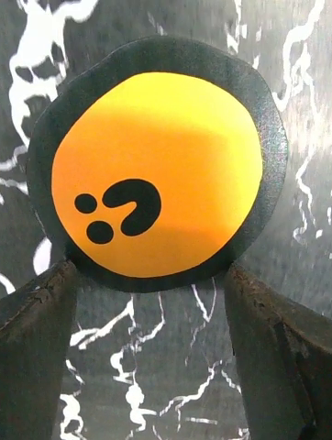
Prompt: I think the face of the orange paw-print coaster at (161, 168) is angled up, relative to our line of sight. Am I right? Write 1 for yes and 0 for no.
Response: 0

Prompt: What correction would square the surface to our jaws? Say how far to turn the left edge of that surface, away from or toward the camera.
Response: Turn it 2 deg toward the camera

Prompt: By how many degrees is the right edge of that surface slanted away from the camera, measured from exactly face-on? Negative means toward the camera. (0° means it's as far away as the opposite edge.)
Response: -1

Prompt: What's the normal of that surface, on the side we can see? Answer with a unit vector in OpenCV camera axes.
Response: (-0.01, 0.50, -0.86)

